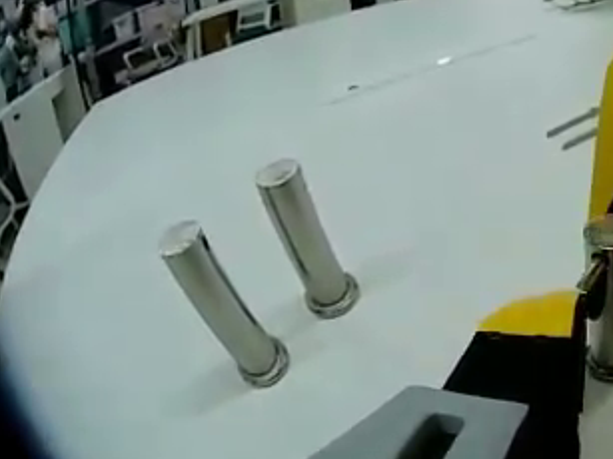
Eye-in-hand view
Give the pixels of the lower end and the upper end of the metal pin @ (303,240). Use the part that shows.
(342,314) and (272,163)
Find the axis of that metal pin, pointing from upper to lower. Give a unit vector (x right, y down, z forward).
[0.35, 0.78, 0.52]
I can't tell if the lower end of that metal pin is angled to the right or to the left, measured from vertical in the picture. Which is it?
right
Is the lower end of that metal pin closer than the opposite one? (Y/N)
N
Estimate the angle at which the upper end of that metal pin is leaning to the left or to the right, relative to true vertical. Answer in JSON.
{"direction": "none", "degrees": 0}
